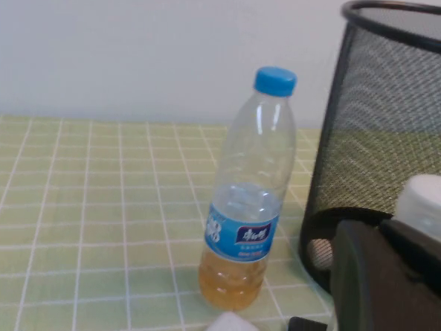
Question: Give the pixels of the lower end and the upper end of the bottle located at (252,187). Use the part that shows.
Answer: (228,310) and (276,67)

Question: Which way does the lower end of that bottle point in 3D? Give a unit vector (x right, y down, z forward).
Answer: (-0.15, 0.91, 0.38)

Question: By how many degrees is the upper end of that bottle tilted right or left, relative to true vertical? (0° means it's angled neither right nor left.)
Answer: 0 degrees

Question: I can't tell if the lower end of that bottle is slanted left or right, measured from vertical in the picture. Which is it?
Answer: Left

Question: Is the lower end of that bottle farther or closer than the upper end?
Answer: Farther

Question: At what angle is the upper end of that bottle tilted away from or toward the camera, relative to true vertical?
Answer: 7 degrees away from the camera

